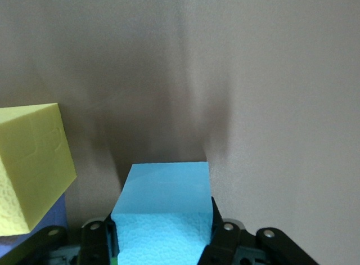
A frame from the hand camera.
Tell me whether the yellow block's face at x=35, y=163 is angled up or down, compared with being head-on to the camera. up
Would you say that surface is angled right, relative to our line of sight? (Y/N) Y
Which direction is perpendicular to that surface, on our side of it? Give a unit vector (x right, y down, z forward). (0.99, -0.13, -0.01)
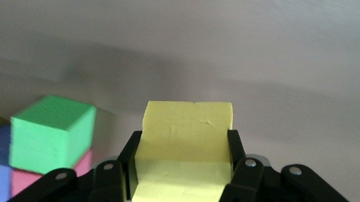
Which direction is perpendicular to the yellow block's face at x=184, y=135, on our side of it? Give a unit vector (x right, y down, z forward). (0.00, -0.83, -0.56)
